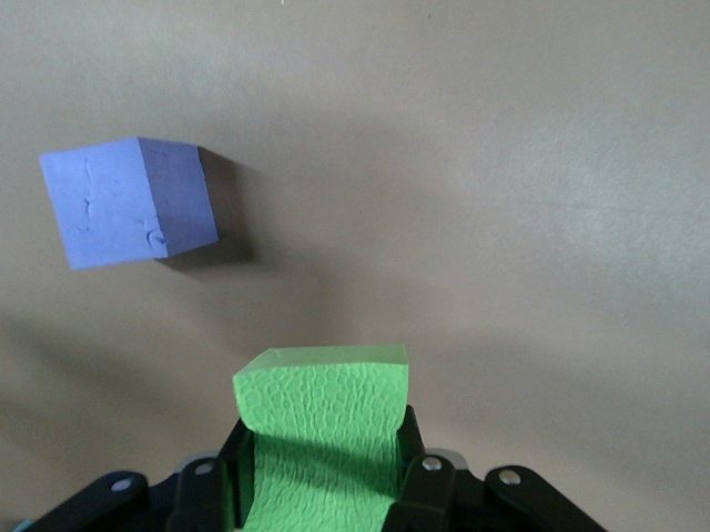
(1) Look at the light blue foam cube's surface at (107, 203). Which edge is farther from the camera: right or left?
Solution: the left edge
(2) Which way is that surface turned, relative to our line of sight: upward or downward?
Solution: downward
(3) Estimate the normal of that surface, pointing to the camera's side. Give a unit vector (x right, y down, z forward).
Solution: x=-0.16, y=0.23, z=-0.96
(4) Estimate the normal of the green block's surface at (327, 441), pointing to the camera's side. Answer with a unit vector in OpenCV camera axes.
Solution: x=-0.01, y=-0.03, z=-1.00
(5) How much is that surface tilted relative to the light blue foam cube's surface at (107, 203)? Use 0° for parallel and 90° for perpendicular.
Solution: 18°
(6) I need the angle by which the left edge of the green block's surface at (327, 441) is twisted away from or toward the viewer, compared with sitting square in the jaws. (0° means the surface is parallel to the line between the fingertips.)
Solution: 0°
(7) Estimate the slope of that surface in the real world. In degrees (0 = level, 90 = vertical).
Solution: 17°
